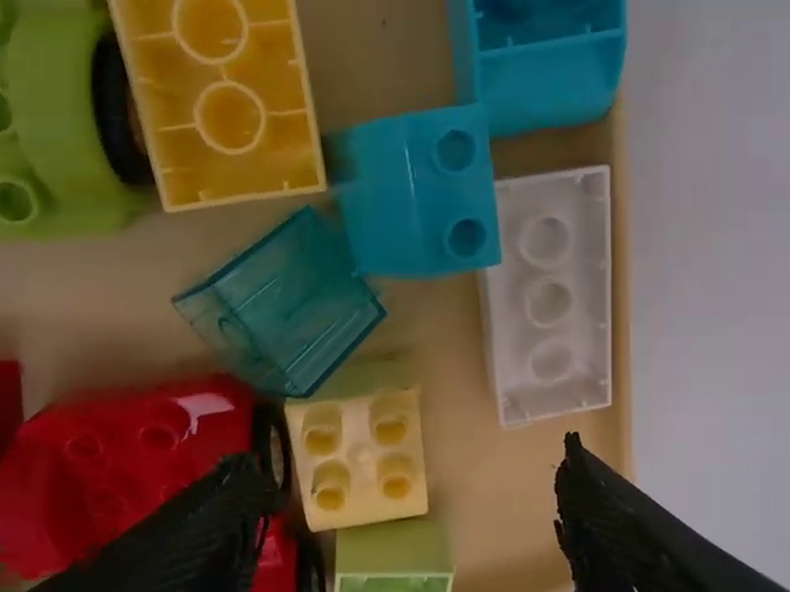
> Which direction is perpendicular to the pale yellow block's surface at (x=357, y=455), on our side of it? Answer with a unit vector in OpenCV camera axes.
[0.14, 0.26, -0.96]
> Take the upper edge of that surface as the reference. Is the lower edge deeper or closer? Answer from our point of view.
Deeper
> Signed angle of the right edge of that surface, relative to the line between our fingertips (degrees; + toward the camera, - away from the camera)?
-9
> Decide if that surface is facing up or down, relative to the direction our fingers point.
Up
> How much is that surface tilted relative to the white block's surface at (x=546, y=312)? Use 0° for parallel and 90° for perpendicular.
3 degrees
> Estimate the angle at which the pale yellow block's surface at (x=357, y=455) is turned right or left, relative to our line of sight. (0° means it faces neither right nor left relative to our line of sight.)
Right by 5 degrees
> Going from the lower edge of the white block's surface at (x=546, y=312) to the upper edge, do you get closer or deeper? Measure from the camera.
Closer
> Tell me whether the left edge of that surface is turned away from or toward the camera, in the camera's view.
Toward
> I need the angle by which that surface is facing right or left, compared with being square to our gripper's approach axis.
Right by 7 degrees
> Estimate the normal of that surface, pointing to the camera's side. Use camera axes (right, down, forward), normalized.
[0.10, 0.30, -0.95]
